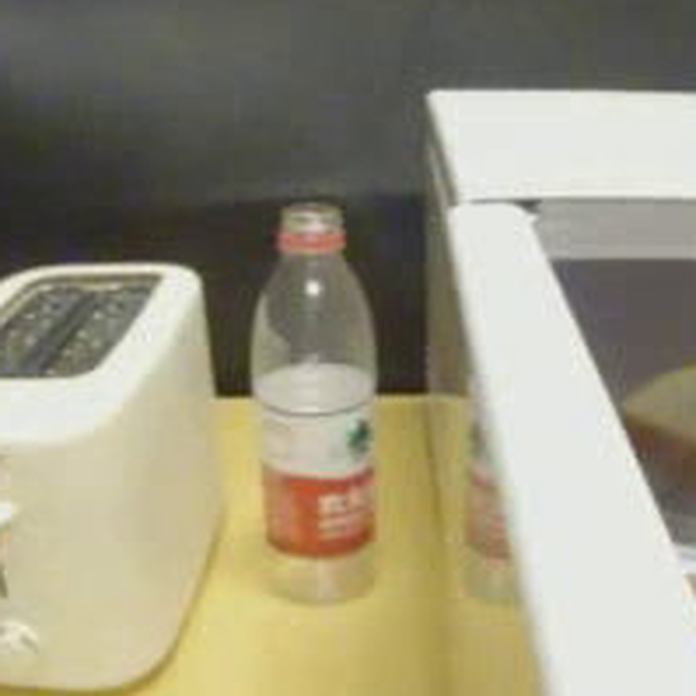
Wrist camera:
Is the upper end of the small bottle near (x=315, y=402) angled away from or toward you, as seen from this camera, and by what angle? 14 degrees toward
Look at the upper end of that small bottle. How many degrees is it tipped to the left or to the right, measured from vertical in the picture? 2 degrees left
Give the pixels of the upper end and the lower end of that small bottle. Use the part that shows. (x=308, y=204) and (x=325, y=600)
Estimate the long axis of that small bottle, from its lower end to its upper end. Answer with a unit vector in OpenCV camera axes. x=-0.03, y=-0.98, z=-0.19
